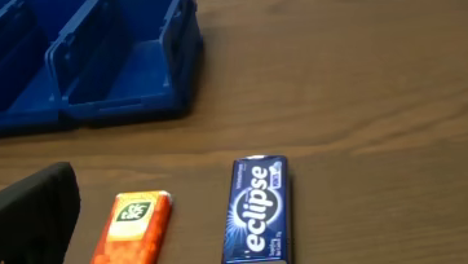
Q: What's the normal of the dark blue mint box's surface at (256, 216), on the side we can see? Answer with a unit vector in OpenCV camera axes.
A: (-0.18, -0.69, -0.70)
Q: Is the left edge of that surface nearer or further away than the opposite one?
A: further away
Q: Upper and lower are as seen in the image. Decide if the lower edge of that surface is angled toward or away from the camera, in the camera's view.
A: toward the camera
